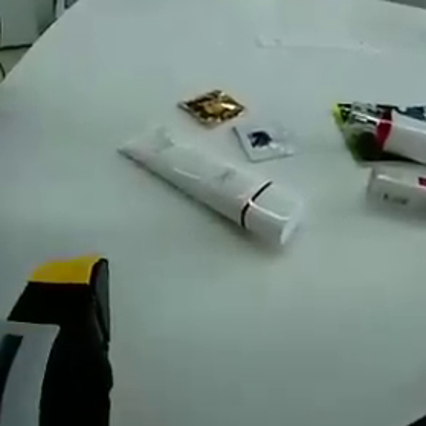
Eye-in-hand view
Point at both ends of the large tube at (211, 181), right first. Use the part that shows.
(296, 225) and (130, 131)
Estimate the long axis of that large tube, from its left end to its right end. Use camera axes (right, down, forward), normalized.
[0.69, 0.43, -0.58]
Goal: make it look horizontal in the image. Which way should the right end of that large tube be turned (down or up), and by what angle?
Turn it 29 degrees up.
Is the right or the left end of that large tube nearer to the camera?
The right end.
